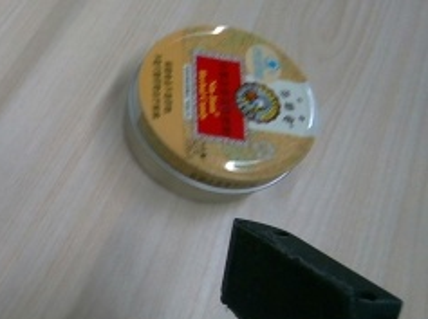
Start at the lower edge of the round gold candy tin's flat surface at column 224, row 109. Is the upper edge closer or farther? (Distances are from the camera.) farther
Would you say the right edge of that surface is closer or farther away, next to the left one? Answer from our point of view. farther away
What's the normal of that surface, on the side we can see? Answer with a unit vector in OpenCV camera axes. x=0.43, y=-0.45, z=-0.78
